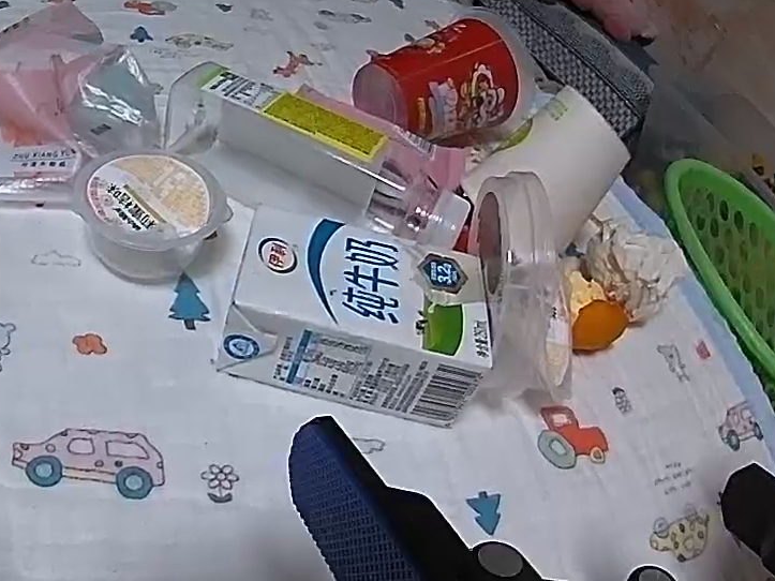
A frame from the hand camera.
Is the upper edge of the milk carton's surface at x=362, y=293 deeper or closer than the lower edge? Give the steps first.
Normal (right, down, forward): [0.31, -0.71, -0.63]
Result: deeper
